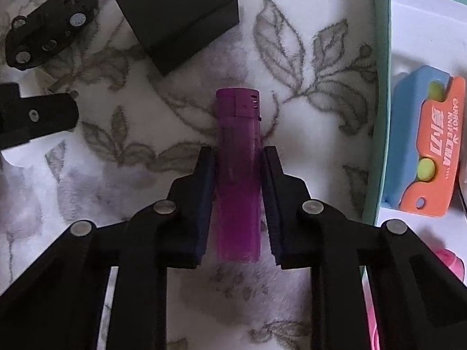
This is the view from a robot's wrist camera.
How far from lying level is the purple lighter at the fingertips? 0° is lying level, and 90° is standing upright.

4°

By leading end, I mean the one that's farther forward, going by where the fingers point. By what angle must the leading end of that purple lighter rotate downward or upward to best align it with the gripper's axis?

turn it 60° downward

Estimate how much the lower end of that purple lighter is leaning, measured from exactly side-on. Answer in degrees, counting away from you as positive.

5

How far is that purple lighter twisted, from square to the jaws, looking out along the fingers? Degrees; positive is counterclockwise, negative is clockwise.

0

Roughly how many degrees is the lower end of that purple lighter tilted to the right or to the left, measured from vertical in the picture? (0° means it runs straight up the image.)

0°

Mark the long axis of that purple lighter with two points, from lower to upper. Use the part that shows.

(238,263) and (237,88)

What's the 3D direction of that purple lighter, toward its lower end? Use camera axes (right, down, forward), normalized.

x=0.00, y=1.00, z=0.07

